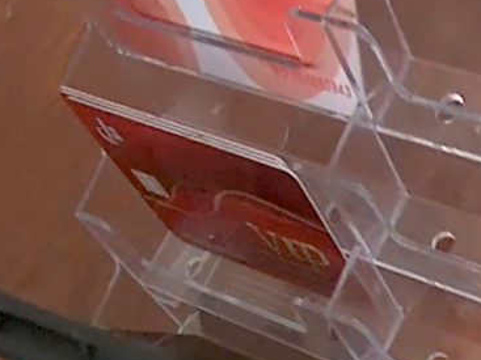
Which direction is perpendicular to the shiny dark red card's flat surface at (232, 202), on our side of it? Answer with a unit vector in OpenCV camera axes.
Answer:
(-0.60, 0.70, -0.39)
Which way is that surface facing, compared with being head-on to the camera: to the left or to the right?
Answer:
To the left
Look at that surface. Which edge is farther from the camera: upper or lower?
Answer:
The lower edge
